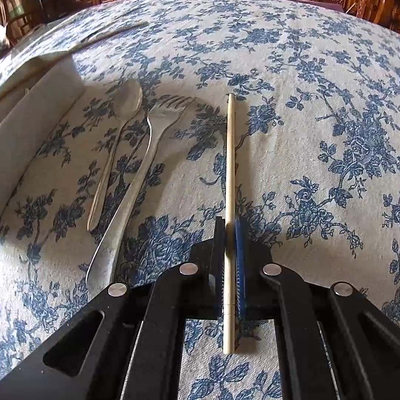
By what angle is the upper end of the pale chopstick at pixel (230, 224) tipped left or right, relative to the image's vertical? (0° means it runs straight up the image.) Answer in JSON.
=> {"direction": "none", "degrees": 0}
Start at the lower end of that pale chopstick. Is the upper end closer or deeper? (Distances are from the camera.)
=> Deeper
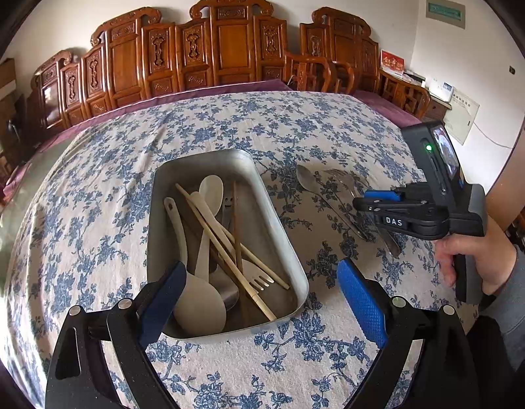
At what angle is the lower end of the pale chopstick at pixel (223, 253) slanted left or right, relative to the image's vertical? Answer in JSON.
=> {"direction": "right", "degrees": 35}
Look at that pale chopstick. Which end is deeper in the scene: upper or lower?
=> Upper
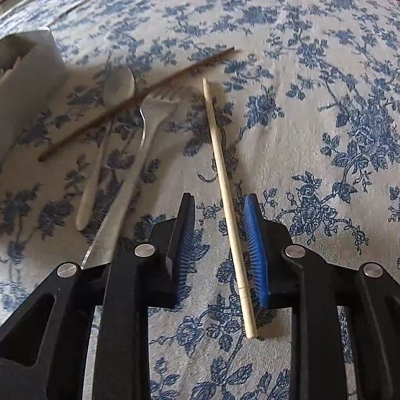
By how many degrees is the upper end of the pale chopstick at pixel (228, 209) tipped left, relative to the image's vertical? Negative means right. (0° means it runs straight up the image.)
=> 11
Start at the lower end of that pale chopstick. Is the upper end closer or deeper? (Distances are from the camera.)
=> Deeper
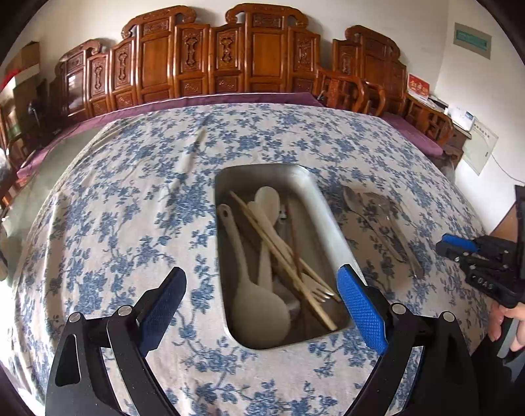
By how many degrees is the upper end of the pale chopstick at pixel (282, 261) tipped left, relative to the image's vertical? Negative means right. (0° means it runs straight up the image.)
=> 37
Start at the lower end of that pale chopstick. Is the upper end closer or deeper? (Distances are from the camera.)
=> Deeper
